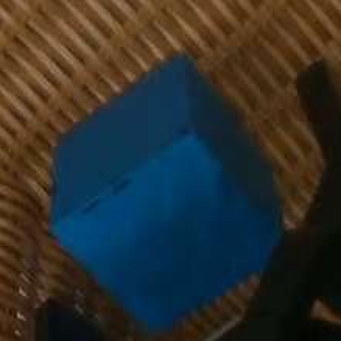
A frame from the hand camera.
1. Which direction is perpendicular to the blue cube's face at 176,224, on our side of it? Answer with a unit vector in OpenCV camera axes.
(0.03, 0.52, -0.86)
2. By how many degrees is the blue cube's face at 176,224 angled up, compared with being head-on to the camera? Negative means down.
-34
